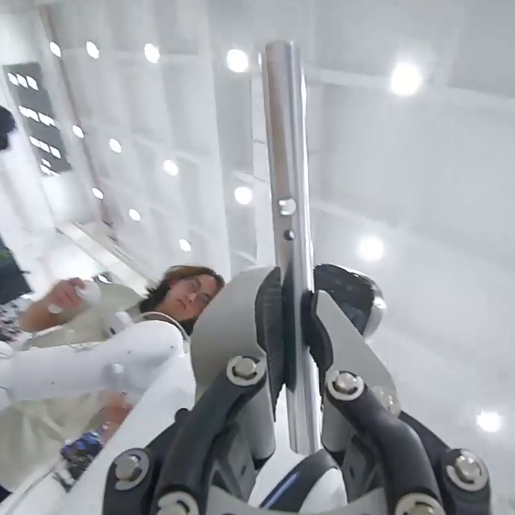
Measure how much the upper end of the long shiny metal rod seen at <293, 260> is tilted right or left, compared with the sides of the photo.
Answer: left by 3°
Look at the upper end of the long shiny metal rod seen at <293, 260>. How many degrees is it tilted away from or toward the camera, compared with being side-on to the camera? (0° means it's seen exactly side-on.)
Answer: toward the camera by 4°
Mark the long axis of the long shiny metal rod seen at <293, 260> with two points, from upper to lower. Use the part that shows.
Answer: <282, 41> and <304, 454>
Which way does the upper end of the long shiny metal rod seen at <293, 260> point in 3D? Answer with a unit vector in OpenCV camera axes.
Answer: [-0.06, -1.00, -0.04]
